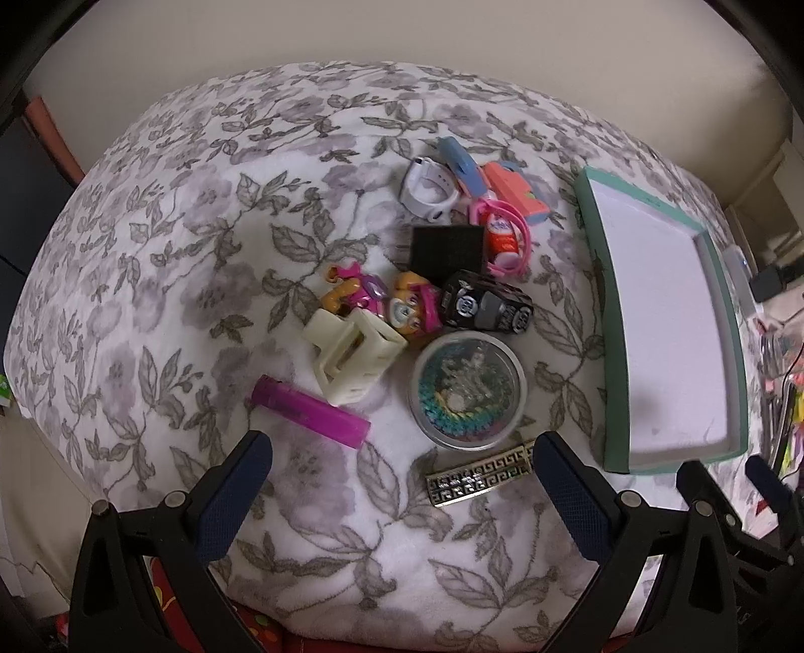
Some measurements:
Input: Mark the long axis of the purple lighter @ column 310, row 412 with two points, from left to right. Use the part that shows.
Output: column 255, row 384 and column 365, row 437
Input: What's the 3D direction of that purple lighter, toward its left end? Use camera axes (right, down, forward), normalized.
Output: x=-0.92, y=-0.35, z=0.14
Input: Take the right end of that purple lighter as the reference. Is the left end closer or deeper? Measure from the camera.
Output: Deeper
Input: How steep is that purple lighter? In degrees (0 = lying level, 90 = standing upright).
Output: 1 degree
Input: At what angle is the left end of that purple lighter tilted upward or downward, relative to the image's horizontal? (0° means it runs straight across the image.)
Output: Upward by 26 degrees
